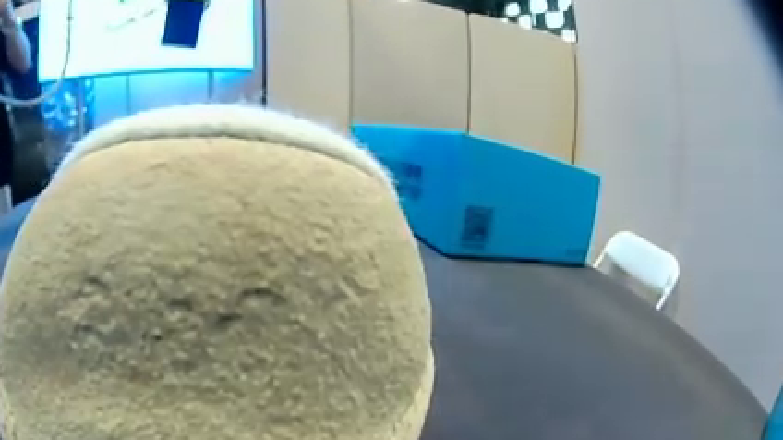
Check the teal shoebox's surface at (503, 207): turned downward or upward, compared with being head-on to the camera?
down
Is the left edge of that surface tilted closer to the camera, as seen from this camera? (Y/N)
Y
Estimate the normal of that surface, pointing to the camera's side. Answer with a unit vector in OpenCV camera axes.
(0.41, 0.27, -0.87)
